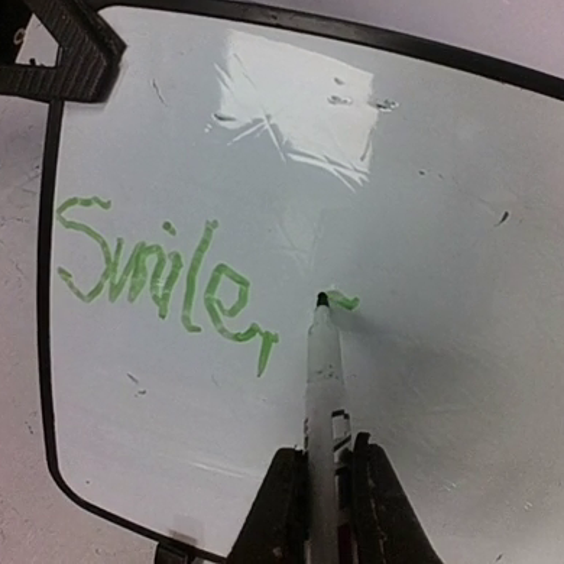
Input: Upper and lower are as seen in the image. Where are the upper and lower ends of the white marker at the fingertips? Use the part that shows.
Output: (x=323, y=294) and (x=329, y=563)
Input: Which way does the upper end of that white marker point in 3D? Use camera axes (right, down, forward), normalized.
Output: (0.06, -0.45, 0.89)
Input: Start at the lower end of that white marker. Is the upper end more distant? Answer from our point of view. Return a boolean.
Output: true
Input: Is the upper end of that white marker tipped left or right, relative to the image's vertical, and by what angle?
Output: left by 1 degree
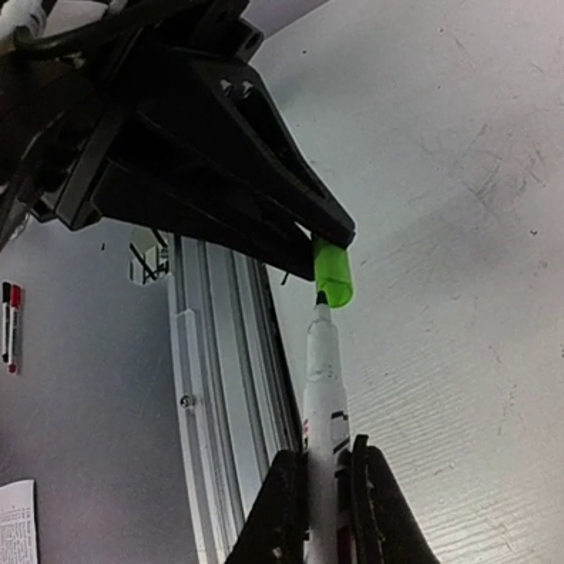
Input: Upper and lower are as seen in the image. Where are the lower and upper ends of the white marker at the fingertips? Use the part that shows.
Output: (x=327, y=563) and (x=324, y=294)
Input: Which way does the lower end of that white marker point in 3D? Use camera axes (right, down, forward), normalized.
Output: (-0.07, 0.56, -0.83)
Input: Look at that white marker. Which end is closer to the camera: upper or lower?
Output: the lower end
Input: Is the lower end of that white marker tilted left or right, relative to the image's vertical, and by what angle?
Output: right by 1 degree
